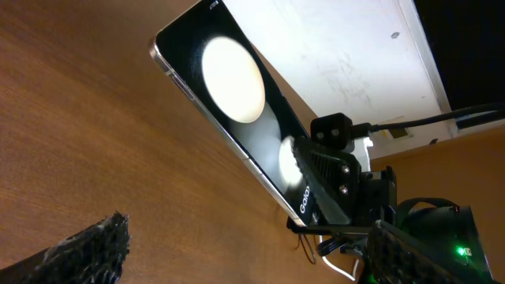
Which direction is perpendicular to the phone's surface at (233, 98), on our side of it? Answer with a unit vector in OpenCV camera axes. (0.73, -0.13, -0.67)
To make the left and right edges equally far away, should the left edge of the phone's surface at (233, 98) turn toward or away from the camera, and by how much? turn it 45 degrees away from the camera
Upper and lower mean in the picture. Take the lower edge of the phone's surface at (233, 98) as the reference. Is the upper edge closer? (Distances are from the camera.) no
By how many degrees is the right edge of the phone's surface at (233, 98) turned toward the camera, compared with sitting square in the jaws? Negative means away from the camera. -47
